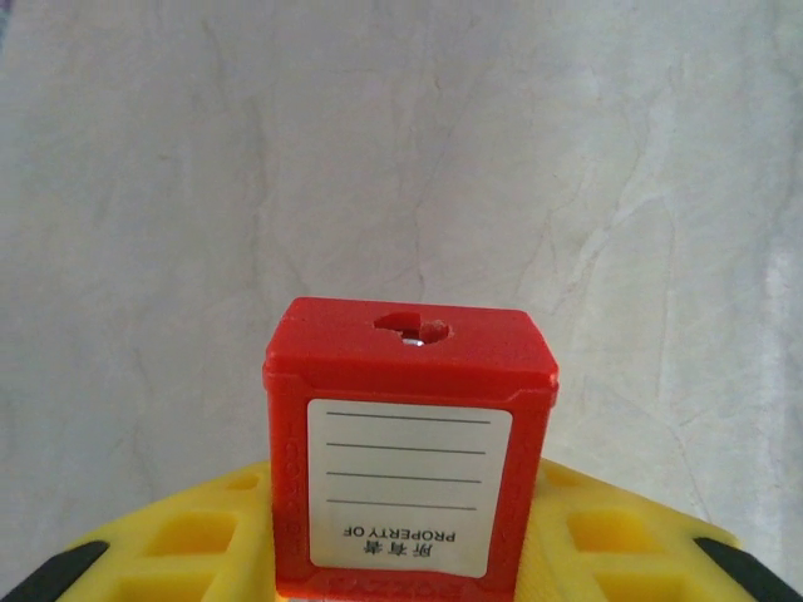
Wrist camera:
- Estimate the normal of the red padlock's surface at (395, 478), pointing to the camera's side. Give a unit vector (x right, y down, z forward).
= (0.00, 0.33, -0.94)
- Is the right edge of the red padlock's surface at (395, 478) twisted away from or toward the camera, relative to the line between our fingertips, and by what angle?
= Toward the camera by 1°
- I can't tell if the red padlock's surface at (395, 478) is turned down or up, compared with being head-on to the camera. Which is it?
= Down
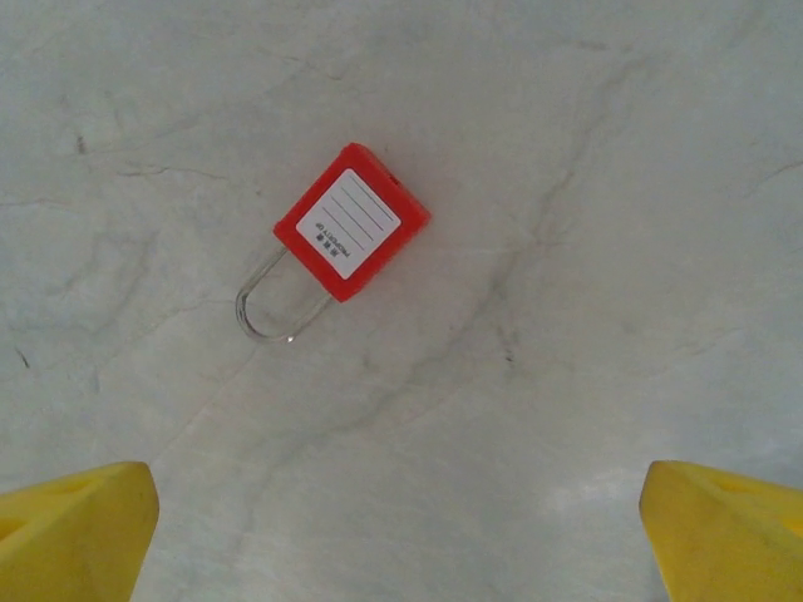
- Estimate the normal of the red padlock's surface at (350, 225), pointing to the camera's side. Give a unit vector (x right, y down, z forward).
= (-0.17, 0.21, -0.96)
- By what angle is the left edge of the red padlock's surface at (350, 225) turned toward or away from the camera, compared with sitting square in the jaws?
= Away from the camera by 10°
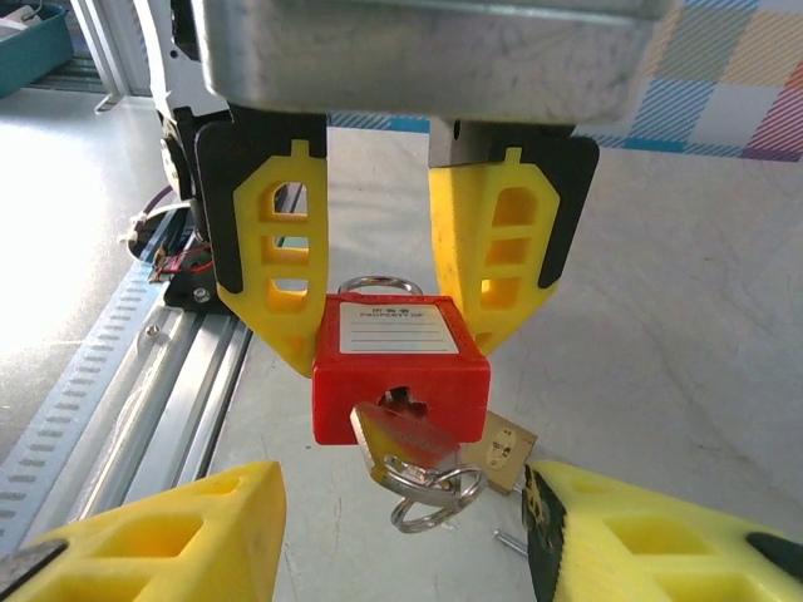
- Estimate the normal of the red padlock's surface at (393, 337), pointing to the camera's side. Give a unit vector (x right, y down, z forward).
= (0.05, -0.92, -0.39)
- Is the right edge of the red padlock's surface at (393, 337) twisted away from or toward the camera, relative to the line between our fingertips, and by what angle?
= Away from the camera by 3°
